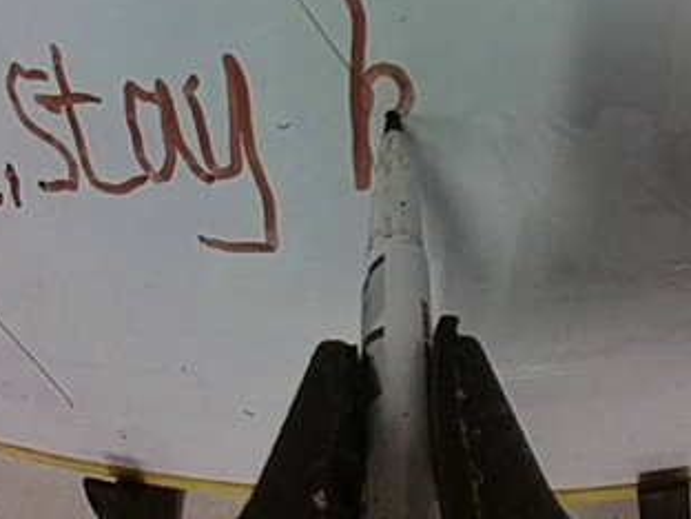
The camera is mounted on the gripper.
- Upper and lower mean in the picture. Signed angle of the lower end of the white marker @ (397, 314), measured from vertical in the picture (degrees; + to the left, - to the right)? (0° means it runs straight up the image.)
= 0
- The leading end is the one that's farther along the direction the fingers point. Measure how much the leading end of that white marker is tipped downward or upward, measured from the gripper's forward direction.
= Down by 12°.
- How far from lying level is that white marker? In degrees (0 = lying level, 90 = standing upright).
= 34°.
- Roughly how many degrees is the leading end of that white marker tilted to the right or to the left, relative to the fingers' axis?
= 0°.
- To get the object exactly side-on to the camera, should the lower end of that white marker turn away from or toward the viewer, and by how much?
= Turn it away from the viewer by 56°.
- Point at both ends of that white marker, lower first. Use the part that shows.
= (398, 518) and (396, 111)
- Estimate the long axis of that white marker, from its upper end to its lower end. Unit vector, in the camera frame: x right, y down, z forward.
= (-0.06, 0.57, -0.82)
